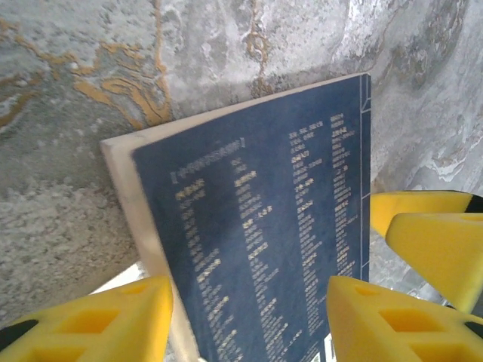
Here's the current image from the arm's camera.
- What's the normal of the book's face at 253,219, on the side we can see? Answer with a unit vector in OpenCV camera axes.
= (0.66, 0.18, -0.73)
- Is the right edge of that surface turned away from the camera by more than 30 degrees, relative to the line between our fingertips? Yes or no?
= Yes.
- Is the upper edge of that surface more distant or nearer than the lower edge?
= Nearer.
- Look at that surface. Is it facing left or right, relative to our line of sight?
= Right.
